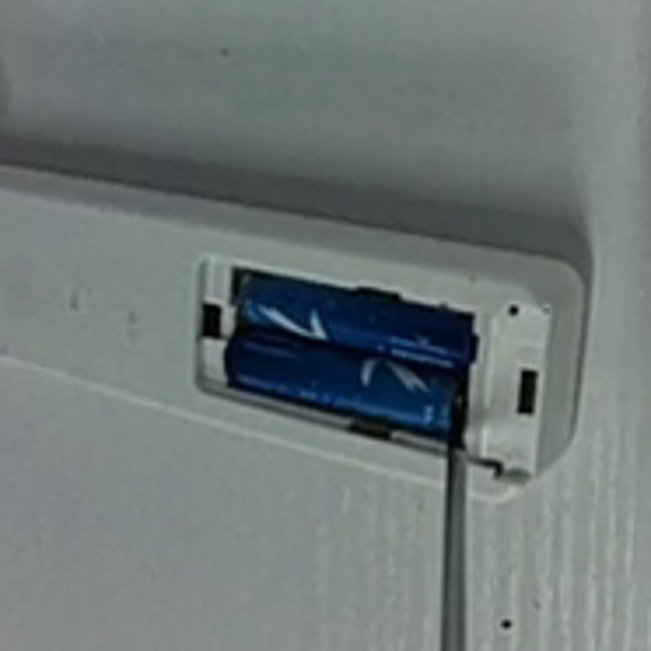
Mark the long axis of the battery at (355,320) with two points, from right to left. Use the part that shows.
(476,348) and (234,291)

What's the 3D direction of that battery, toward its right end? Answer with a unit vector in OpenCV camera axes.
[0.87, 0.21, -0.44]

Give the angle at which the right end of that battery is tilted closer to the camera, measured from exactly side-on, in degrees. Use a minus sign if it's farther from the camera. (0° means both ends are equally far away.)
25

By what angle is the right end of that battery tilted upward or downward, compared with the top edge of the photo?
downward by 13 degrees

